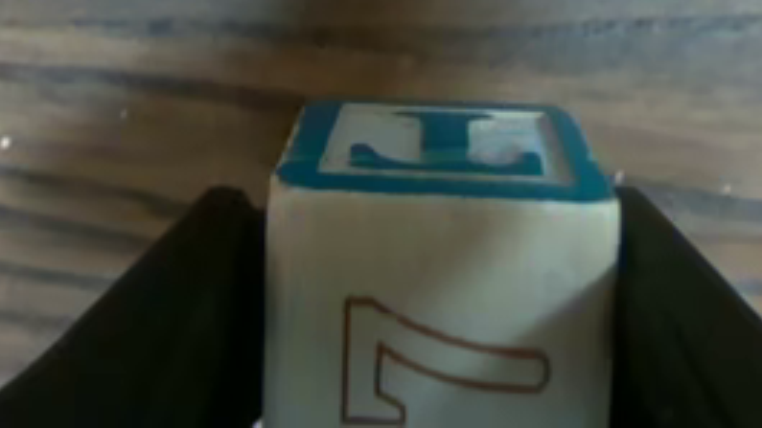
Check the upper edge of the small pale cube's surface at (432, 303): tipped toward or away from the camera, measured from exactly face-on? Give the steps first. Normal (right, down, forward): (-0.07, 0.36, -0.93)
Result: Toward the camera
